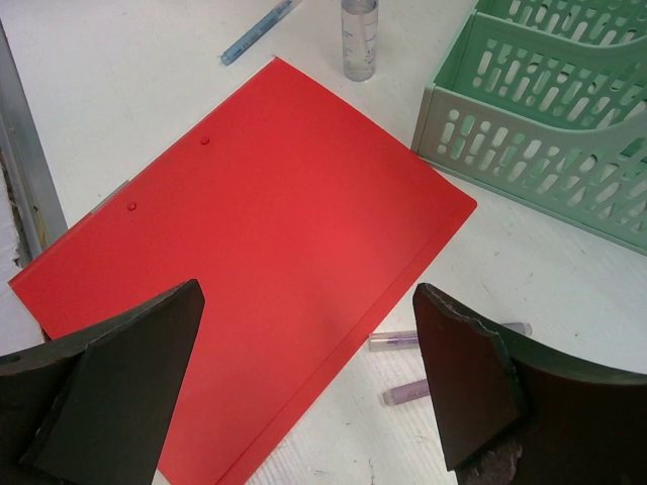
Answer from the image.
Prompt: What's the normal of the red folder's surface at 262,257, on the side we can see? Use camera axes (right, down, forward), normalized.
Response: [-0.02, -0.34, -0.94]

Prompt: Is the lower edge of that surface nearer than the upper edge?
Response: Yes.

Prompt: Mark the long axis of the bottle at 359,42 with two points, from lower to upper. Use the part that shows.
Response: 358,81 and 360,0

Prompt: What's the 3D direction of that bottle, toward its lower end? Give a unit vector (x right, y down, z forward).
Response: [0.07, 0.39, 0.92]

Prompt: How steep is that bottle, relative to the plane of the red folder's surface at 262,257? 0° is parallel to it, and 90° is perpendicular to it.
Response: 86 degrees.

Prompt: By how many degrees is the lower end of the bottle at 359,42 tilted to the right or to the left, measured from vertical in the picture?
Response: Left by 1 degree.

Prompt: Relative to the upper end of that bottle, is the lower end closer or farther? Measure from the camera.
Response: Farther.

